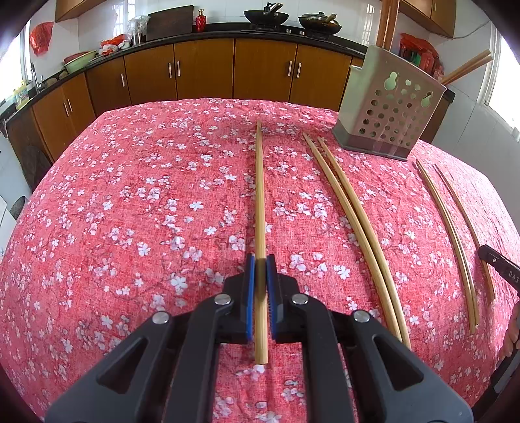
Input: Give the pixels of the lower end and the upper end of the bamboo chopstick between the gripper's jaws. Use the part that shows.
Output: column 261, row 363 and column 258, row 120
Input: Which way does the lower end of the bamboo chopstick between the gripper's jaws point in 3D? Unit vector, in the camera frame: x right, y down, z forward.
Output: (0.01, 0.78, -0.63)
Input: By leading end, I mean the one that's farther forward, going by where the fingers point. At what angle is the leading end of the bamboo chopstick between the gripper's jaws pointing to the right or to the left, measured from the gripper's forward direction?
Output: 0°
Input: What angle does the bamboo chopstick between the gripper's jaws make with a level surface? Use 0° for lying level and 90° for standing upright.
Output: 0°
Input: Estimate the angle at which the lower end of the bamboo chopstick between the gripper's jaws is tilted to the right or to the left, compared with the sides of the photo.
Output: 1° to the right
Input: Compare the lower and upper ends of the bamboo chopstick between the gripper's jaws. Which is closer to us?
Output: The lower end
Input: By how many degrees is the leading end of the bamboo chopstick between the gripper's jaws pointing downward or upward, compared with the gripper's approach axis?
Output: 36° upward
